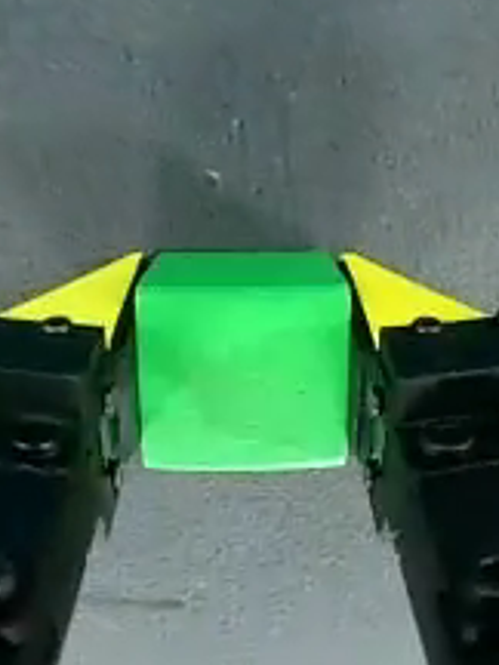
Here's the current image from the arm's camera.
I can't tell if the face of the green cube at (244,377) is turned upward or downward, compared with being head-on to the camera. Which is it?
Down
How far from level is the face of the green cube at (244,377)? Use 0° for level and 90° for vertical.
2 deg
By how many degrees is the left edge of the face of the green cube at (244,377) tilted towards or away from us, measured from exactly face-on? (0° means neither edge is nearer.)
Towards by 3 deg
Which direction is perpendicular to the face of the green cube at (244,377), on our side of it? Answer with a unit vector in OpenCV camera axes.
x=0.06, y=0.33, z=-0.94
